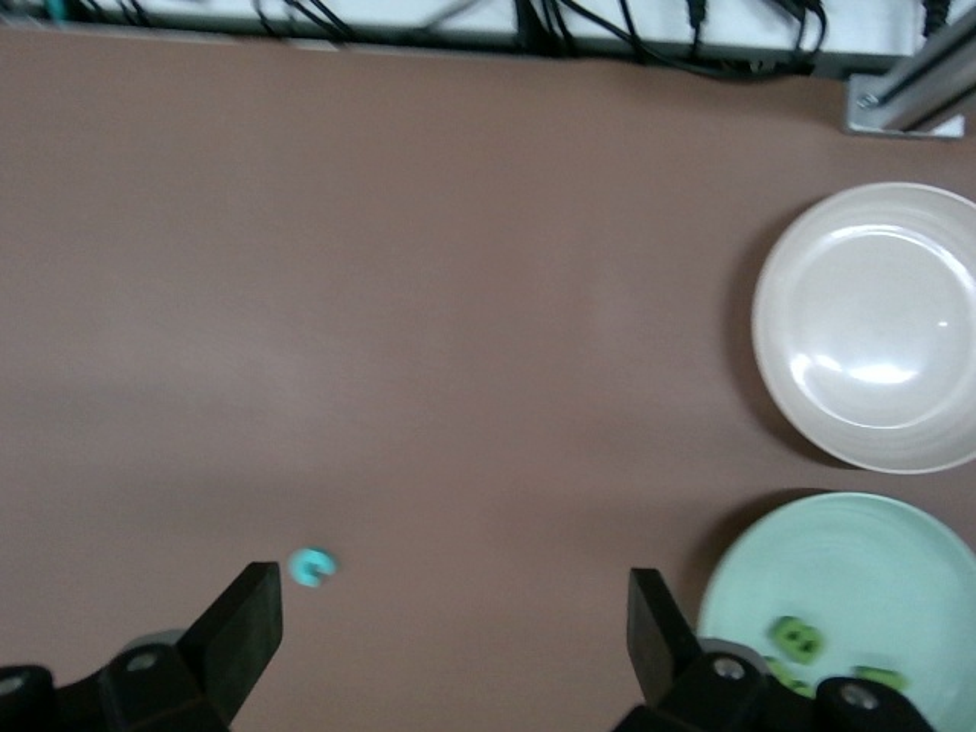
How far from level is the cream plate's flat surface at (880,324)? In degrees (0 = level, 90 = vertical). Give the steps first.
Normal (right, down, forward): [-0.01, -0.05, -1.00]
Up: [-0.02, -0.05, -1.00]
Result: 1°

